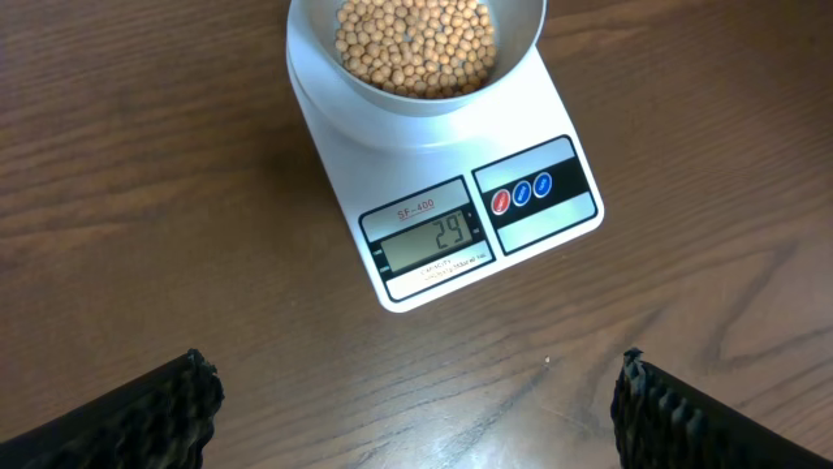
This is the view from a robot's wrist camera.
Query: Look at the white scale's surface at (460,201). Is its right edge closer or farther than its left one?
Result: farther
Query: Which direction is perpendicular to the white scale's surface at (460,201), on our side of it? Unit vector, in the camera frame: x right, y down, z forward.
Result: [0.13, -0.03, -0.99]
